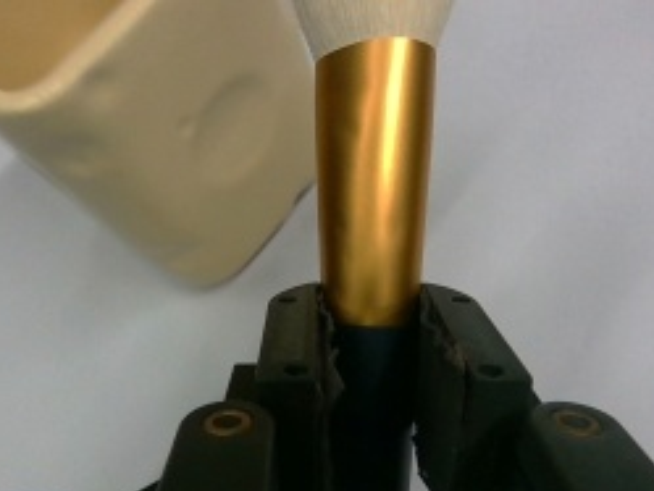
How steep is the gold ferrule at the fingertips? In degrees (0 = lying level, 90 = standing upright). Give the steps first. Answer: Ends: upper 374,38; lower 371,324
Axis, lower to upper (right, down, forward): [-0.01, -0.99, -0.13]
Up: [-0.19, -0.41, -0.89]
Result: 32 deg
